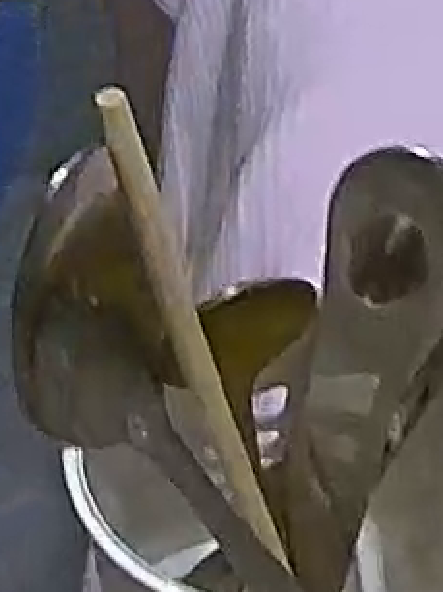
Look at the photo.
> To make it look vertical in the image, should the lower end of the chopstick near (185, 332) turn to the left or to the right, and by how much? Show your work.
Ends: lower (277, 569); upper (109, 87)
Result: turn it 19 degrees left
